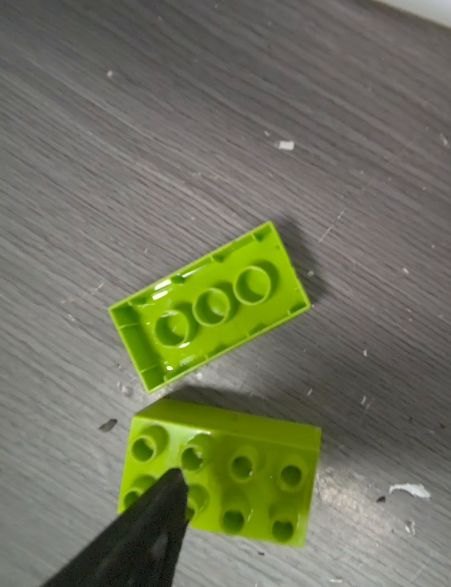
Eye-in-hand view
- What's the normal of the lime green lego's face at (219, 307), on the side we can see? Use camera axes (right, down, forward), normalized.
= (-0.30, 0.03, -0.95)
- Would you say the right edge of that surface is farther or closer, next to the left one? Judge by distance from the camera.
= Closer.
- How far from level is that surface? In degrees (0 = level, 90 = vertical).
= 2 degrees.
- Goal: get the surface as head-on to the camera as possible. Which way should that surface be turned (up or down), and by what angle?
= Turn it up by 4 degrees.
